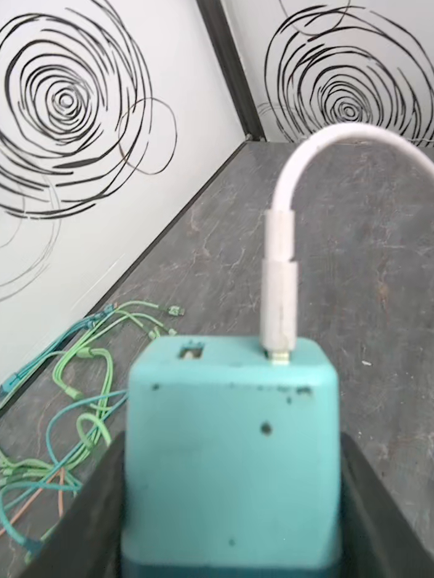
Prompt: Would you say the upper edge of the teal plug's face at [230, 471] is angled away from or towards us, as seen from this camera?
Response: towards

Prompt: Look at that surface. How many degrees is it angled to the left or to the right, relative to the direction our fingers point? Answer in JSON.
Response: {"direction": "left", "degrees": 2}

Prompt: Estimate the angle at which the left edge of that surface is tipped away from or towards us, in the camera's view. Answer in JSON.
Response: {"direction": "away", "degrees": 2}

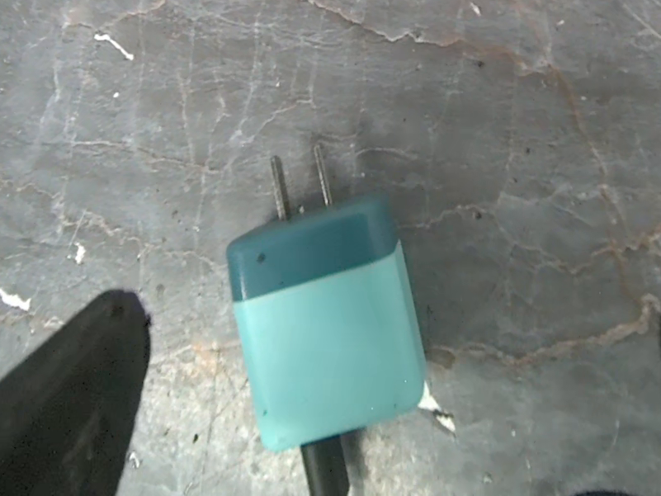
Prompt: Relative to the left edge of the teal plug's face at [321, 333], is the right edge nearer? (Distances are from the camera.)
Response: yep

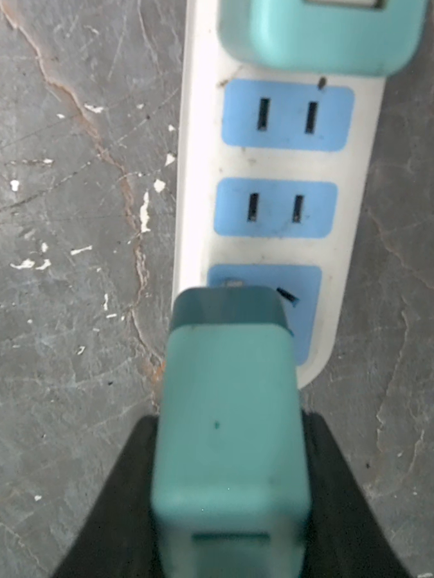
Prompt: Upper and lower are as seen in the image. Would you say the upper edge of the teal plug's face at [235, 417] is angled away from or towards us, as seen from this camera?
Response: away

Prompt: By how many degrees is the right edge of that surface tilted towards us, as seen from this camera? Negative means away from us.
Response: 0

